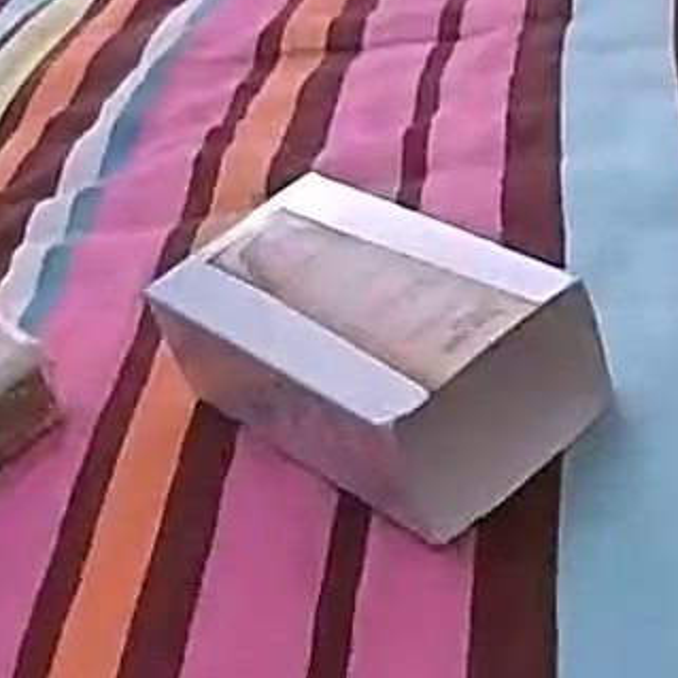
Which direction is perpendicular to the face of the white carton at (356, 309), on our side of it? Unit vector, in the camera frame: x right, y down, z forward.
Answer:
(-0.34, -0.75, -0.57)
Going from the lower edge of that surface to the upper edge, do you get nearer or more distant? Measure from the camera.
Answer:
More distant
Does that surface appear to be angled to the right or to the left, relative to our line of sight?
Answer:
Left
